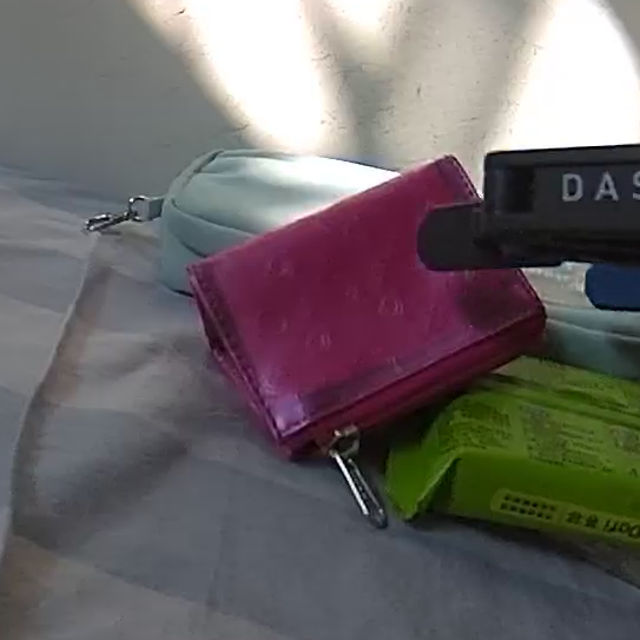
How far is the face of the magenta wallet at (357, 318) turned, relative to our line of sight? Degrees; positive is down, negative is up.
-17

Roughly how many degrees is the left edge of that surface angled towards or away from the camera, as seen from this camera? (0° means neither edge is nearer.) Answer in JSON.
{"direction": "towards", "degrees": 7}

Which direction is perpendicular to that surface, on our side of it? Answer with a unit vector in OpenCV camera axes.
x=0.08, y=-0.28, z=-0.96

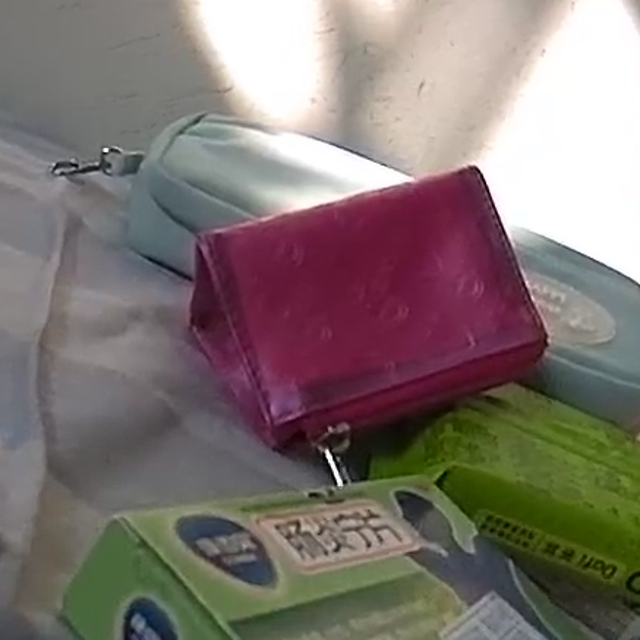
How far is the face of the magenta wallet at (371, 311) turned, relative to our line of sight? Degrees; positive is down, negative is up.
-17

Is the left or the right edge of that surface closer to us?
Left.

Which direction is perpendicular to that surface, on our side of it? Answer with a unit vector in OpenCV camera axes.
x=0.26, y=-0.28, z=-0.93

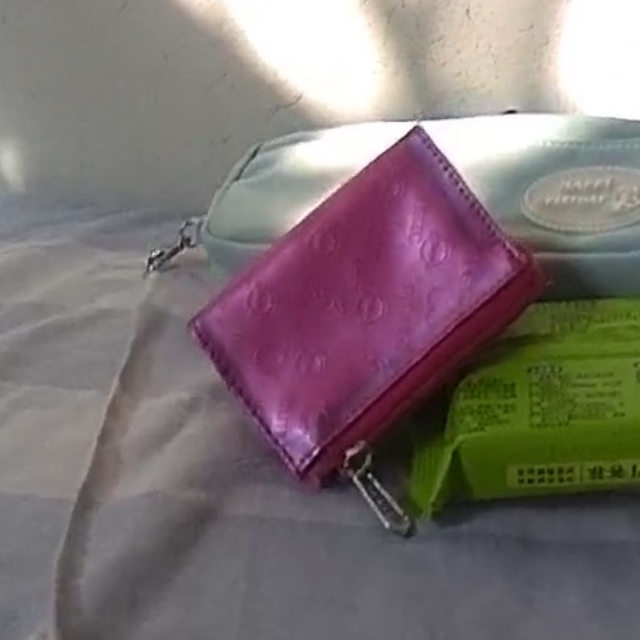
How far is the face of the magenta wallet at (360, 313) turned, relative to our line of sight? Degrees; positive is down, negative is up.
-12

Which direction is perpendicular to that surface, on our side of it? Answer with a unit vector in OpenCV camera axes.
x=-0.23, y=-0.19, z=-0.95

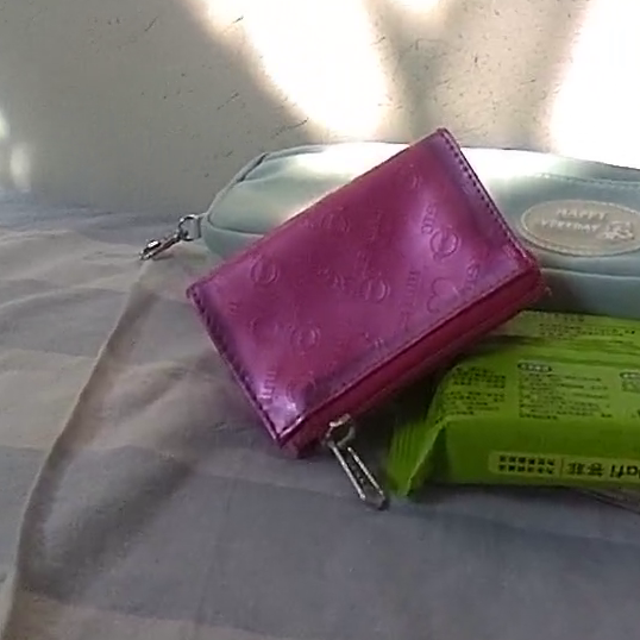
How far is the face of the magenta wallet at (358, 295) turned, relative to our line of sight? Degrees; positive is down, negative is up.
-17

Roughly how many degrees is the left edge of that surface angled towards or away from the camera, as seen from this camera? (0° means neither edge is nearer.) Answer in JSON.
{"direction": "away", "degrees": 6}

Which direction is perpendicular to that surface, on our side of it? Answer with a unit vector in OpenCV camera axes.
x=-0.15, y=-0.27, z=-0.95

